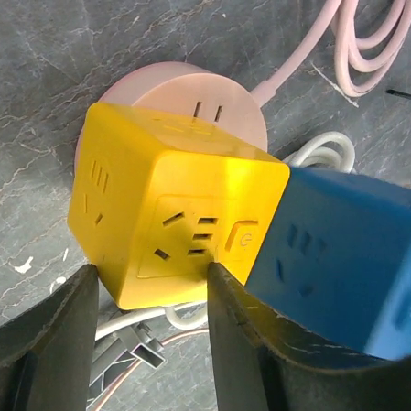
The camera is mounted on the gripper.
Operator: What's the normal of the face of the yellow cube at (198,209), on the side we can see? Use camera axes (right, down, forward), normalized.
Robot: [0.58, 0.39, -0.71]
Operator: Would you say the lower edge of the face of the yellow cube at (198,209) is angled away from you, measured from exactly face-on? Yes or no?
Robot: Yes
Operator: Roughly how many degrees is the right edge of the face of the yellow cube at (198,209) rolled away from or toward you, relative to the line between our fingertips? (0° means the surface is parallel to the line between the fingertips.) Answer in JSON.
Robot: {"direction": "away", "degrees": 29}
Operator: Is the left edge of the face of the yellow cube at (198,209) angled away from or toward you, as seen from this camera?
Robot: Toward
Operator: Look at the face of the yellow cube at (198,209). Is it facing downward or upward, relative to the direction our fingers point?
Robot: Up
